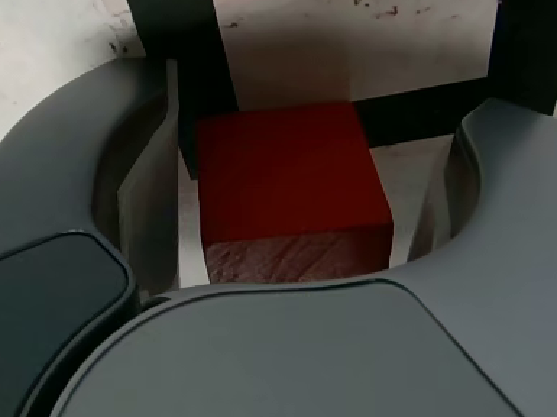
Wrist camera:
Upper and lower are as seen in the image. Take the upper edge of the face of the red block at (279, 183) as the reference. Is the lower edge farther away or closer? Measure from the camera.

closer

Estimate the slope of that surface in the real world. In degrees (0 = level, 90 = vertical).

88 degrees

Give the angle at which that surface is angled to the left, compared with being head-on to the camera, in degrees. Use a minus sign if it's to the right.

1

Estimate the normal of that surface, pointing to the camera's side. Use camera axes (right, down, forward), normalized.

x=-0.01, y=-0.66, z=-0.75

